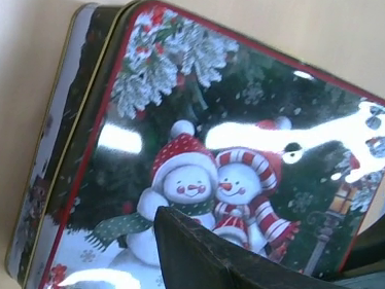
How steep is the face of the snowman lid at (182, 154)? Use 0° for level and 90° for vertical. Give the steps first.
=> Normal (right, down, forward): (0.48, 0.21, -0.85)
Up: (0.76, 0.30, -0.58)
Result: 23°.
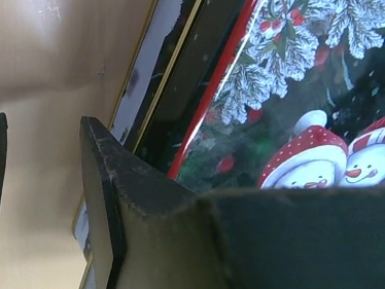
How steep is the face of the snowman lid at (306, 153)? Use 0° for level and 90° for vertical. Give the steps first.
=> Normal (right, down, forward): (0.42, 0.51, -0.75)
Up: (0.53, 0.60, -0.60)
Result: 12°.
